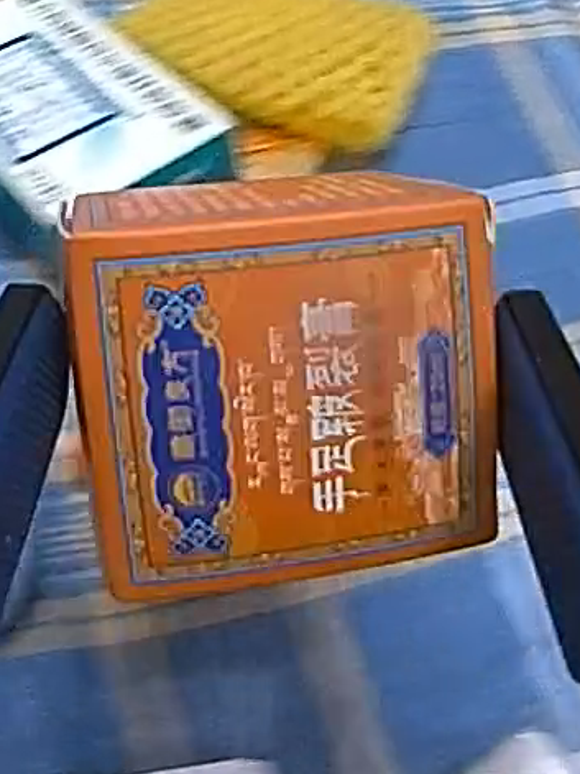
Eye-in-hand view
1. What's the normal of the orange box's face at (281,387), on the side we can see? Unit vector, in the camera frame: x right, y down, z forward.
(0.18, 0.23, -0.96)
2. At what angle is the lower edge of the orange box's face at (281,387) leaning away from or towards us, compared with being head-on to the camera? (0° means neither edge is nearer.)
14° away from us
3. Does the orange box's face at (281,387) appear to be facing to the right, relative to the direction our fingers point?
yes
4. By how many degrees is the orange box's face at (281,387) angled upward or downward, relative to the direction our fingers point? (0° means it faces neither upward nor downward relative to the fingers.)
21° upward
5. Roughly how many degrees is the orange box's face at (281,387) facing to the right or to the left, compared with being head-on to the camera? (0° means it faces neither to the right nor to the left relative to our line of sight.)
10° to the right
